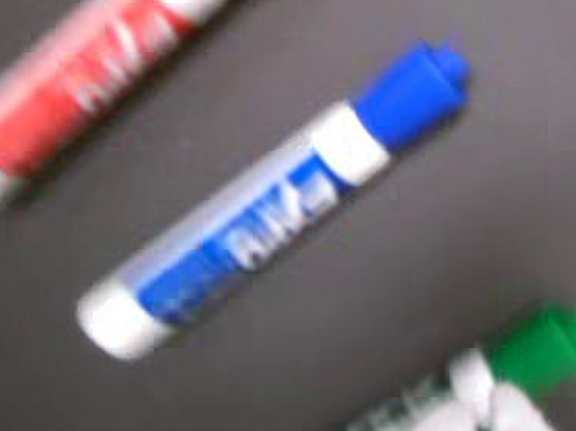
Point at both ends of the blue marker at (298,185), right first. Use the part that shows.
(464,58) and (92,343)

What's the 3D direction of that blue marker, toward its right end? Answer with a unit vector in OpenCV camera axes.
(0.70, -0.54, -0.47)

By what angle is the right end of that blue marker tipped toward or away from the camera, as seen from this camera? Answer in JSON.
{"direction": "toward", "degrees": 29}

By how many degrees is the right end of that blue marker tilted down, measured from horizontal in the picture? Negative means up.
-37

